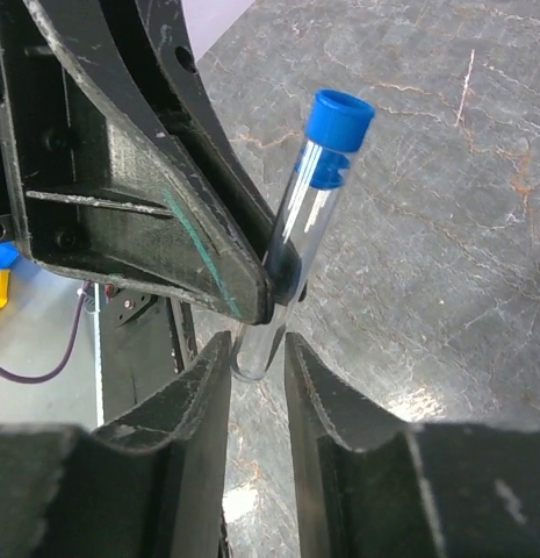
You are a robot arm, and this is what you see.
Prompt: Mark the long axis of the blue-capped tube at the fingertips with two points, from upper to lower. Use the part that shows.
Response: x=346, y=93 and x=251, y=382

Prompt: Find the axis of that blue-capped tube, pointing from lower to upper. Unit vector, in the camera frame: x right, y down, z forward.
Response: [0.22, -0.75, -0.63]

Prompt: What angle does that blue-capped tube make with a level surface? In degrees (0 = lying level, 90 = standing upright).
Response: 35 deg.

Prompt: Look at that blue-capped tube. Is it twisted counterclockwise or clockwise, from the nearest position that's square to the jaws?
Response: Clockwise.

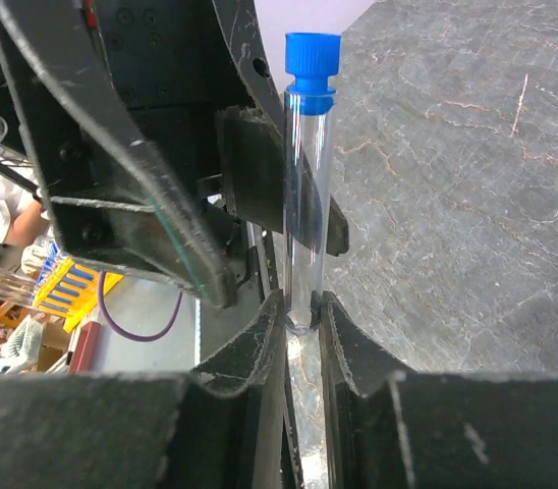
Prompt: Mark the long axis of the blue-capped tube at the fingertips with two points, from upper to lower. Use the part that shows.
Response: x=310, y=33 and x=303, y=333

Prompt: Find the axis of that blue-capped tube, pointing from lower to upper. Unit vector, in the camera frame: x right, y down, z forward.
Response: [-0.02, -0.85, -0.52]

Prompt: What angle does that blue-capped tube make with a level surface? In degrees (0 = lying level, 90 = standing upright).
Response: 42 deg.

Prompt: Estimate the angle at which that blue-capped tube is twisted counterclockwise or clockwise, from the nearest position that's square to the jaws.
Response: Clockwise by 2 deg.

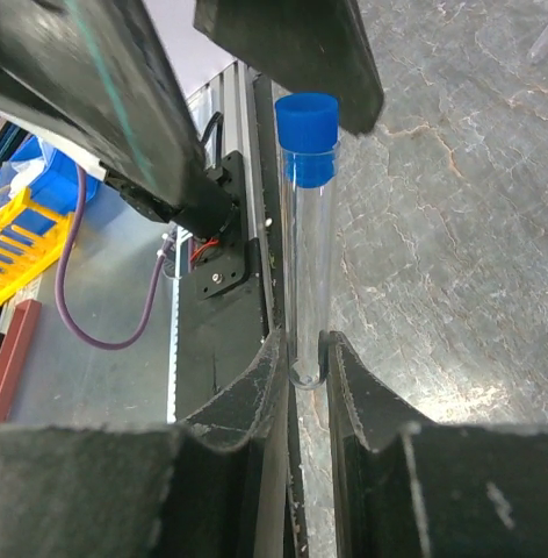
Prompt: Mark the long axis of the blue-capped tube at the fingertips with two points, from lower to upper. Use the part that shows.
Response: x=306, y=388 and x=313, y=93

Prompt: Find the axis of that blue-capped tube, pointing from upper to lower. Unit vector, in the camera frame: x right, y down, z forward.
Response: [0.03, 0.76, 0.65]

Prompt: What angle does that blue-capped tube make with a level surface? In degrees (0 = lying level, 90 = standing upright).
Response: 50 deg.

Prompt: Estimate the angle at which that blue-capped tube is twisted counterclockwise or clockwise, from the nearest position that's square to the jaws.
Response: Clockwise by 2 deg.

